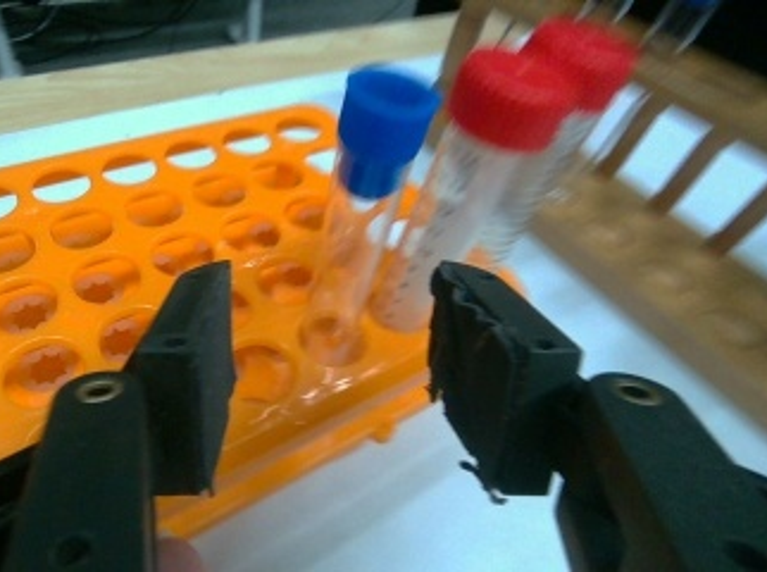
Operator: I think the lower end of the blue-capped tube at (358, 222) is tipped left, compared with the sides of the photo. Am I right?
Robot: yes
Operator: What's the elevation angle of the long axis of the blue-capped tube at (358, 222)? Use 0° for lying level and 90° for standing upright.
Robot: 86 degrees
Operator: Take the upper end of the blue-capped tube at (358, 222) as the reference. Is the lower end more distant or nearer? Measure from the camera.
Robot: more distant
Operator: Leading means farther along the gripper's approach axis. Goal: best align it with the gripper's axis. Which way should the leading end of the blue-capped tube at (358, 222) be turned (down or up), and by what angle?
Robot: turn it 56 degrees up
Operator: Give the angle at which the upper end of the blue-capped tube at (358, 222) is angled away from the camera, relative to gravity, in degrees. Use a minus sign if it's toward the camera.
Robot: -3
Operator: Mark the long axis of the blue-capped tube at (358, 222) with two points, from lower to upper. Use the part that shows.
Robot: (324, 363) and (395, 70)
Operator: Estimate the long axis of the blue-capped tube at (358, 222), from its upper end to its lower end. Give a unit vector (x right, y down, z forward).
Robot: x=-0.21, y=0.62, z=0.75
